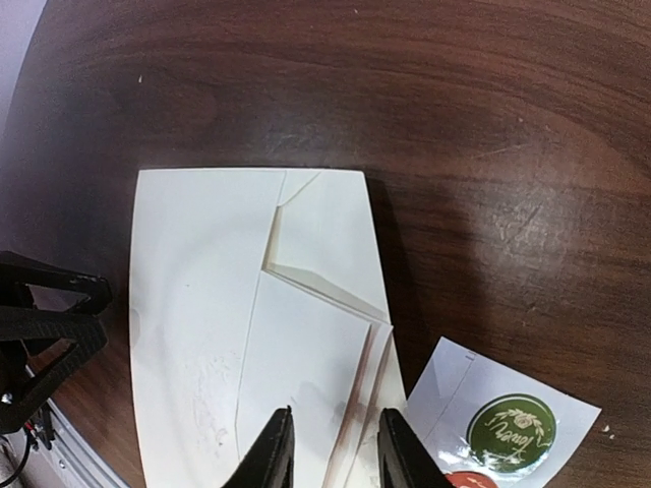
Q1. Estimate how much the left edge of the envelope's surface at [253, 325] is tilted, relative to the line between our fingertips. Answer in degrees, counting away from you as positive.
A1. 24

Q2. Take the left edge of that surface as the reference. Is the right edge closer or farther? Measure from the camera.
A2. closer

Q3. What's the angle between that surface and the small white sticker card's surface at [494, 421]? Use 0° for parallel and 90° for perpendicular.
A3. 2 deg

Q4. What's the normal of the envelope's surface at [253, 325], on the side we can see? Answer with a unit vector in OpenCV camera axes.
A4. (-0.43, -0.02, -0.90)

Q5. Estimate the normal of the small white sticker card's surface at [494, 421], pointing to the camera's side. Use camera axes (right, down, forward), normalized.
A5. (-0.40, -0.01, -0.92)

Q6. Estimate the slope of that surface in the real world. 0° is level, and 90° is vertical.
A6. 1 deg

